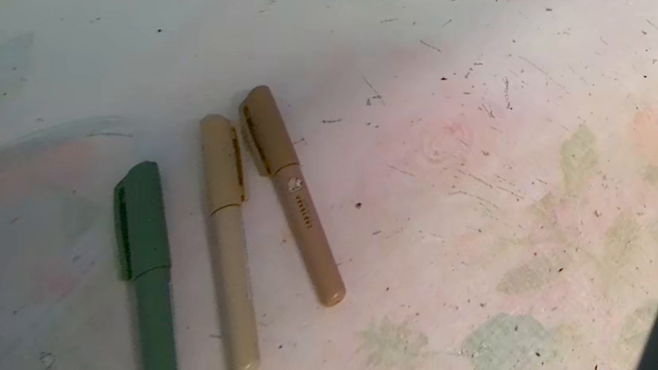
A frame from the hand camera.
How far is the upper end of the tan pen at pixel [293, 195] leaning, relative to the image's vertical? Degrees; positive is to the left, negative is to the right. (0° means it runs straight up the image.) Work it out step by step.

Ends: upper [249, 90]; lower [337, 303]
Result: 22

